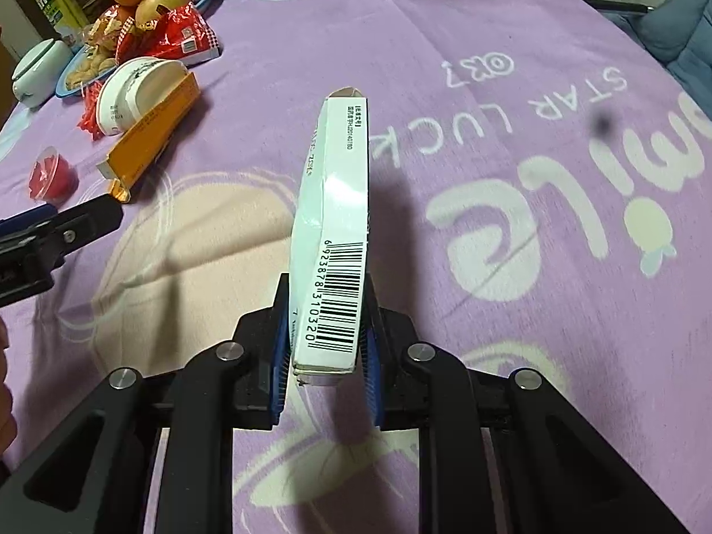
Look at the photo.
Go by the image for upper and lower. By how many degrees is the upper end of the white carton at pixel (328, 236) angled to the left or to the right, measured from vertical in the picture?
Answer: 4° right.
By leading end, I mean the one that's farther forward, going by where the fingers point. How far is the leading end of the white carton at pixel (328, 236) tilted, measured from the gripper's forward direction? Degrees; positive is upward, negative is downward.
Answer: 40
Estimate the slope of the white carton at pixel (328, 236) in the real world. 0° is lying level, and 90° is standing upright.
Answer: 2°.
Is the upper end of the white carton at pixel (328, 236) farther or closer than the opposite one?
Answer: Farther.
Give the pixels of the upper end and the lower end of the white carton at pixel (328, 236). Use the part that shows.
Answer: (339, 87) and (317, 383)
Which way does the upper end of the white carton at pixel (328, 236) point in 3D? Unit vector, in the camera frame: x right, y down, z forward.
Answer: (0.03, -0.91, 0.41)
